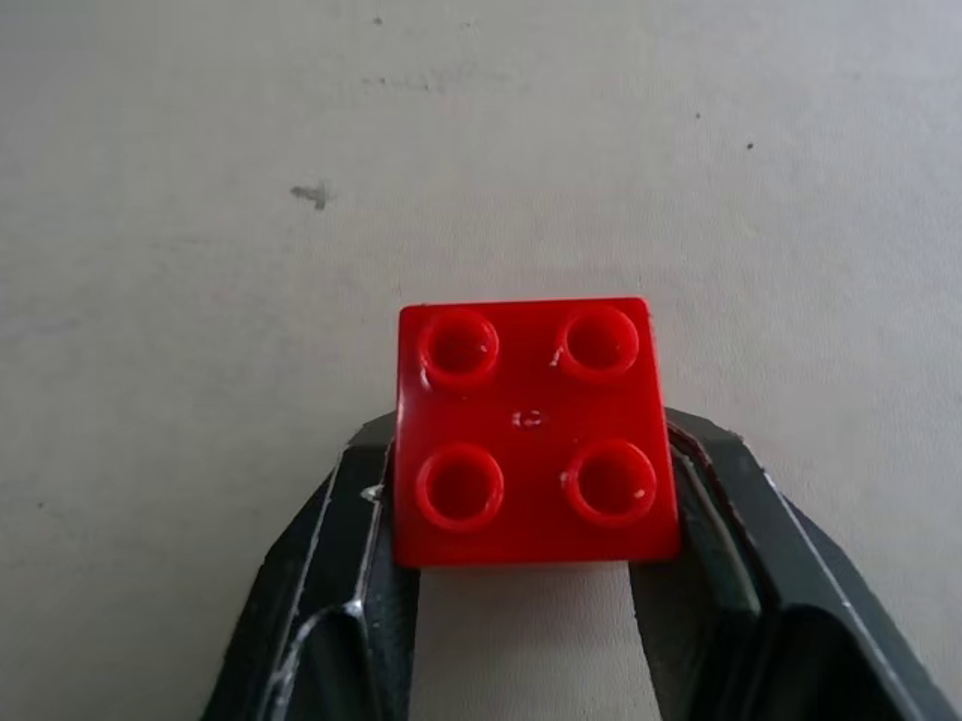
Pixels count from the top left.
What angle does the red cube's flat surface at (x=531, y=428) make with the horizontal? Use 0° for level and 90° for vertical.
3°.

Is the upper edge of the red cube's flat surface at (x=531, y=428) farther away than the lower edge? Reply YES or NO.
YES

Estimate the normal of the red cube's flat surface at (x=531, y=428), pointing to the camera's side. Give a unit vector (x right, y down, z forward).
[-0.04, -0.36, -0.93]

